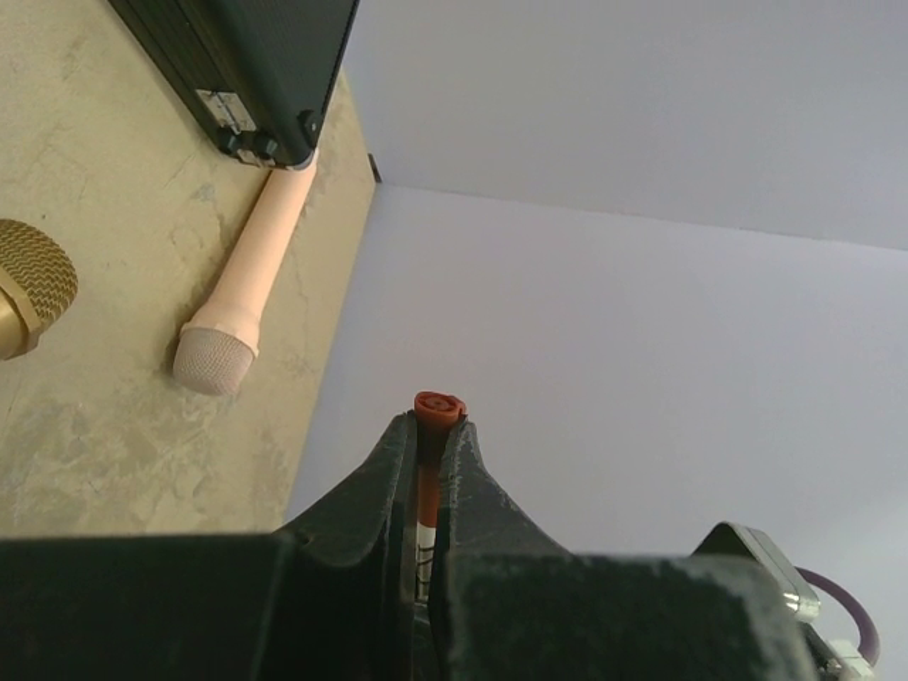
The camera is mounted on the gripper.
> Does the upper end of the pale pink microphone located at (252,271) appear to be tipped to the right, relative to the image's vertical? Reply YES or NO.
YES
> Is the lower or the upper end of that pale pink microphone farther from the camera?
The upper end
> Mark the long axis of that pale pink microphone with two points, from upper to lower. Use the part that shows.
(305,151) and (200,392)
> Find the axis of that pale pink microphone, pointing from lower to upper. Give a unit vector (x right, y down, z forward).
x=0.11, y=-0.81, z=0.58
